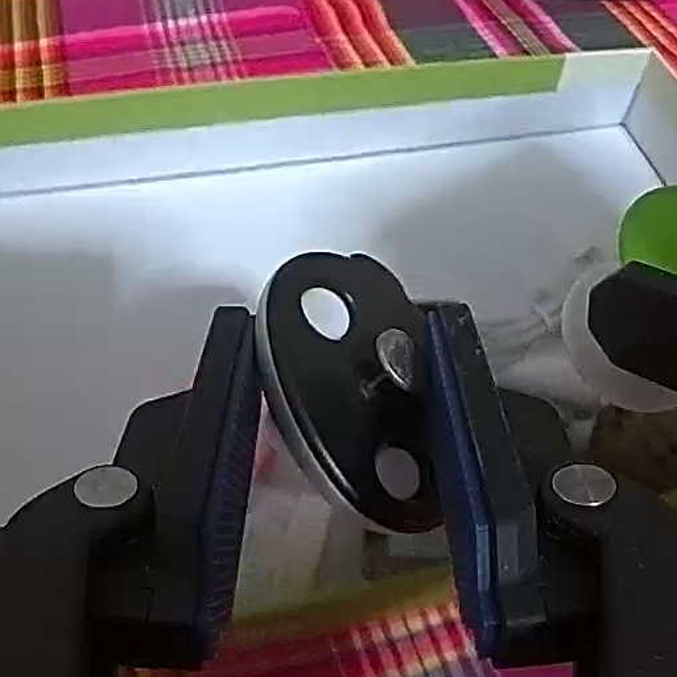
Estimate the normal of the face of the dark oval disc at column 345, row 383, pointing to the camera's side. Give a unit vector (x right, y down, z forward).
x=0.52, y=-0.42, z=-0.74
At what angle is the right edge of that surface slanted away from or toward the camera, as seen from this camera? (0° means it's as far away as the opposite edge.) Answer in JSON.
{"direction": "away", "degrees": 35}
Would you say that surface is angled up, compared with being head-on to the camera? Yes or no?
yes
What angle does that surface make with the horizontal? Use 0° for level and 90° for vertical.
26°
